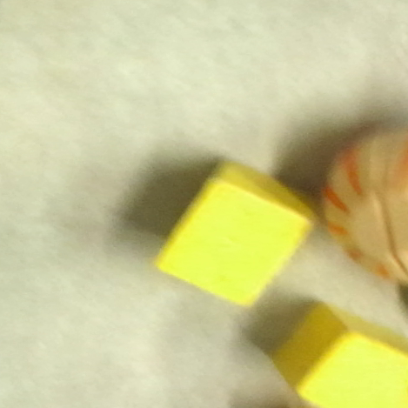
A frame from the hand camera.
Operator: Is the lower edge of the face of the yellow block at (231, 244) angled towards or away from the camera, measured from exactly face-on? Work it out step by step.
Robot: Normal (right, down, forward): [0.10, 0.43, -0.90]
Result: Away.
